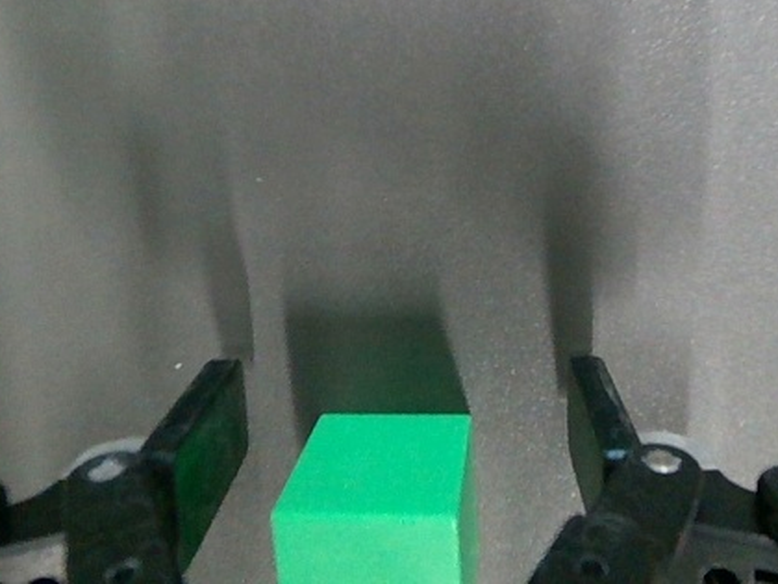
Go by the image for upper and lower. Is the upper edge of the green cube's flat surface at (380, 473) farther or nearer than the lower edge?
Farther.
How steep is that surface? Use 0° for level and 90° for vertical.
88 deg.
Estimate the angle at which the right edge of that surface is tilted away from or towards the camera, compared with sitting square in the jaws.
Towards by 1 deg.
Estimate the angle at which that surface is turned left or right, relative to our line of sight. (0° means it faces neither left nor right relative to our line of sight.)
Left by 7 deg.
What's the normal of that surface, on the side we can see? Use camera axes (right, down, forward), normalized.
[-0.06, -0.92, -0.38]
